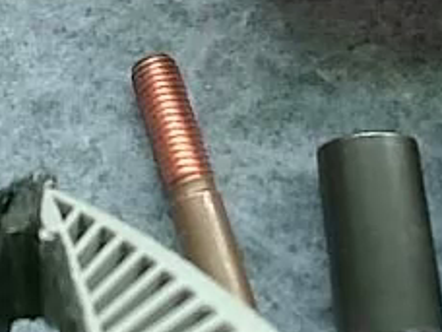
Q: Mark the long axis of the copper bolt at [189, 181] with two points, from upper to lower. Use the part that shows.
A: [146, 57] and [234, 311]
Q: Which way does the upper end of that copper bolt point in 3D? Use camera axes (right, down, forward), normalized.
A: x=-0.32, y=-0.89, z=0.33
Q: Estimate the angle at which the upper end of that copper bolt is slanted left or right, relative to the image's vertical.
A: 19 deg left.
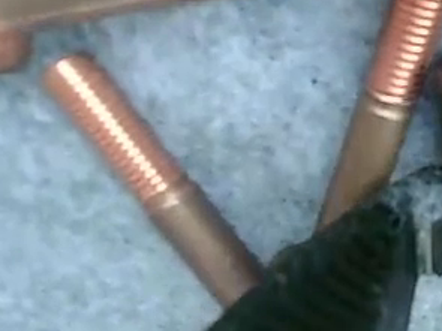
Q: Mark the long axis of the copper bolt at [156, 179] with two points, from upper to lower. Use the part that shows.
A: [61, 59] and [245, 292]
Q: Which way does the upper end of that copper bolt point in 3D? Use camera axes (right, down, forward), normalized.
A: x=-0.58, y=-0.80, z=-0.16
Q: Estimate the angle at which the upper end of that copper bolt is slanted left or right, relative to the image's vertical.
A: 38 deg left.
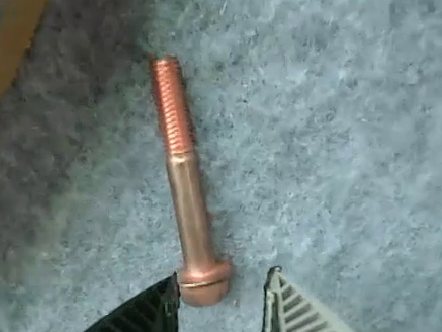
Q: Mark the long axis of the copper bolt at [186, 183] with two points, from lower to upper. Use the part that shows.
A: [209, 304] and [163, 55]
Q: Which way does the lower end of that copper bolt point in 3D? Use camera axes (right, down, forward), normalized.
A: x=0.17, y=0.98, z=0.08
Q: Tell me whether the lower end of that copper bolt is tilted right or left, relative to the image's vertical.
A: Right.
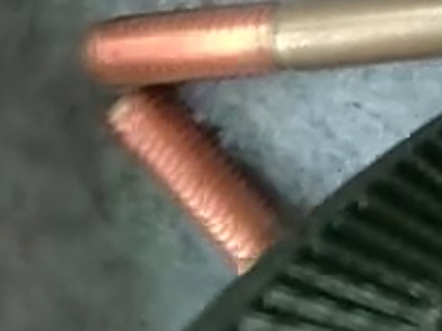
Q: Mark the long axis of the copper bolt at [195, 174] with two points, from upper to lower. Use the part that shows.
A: [124, 94] and [265, 252]
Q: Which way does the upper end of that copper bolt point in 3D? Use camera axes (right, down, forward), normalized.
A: x=-0.65, y=-0.76, z=0.05
